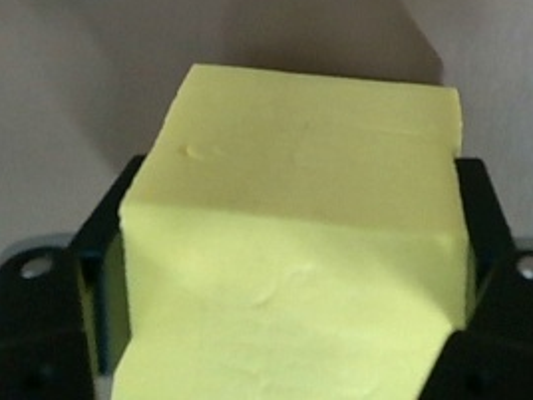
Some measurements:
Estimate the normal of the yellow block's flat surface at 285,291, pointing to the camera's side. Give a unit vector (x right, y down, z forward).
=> [-0.16, 0.49, -0.86]
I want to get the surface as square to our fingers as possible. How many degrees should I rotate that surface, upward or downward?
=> Turn it up by 5 degrees
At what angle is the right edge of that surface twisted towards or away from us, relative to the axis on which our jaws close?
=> Towards by 3 degrees
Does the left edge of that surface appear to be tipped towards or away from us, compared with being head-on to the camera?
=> Away
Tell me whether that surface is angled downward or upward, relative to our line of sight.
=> Down
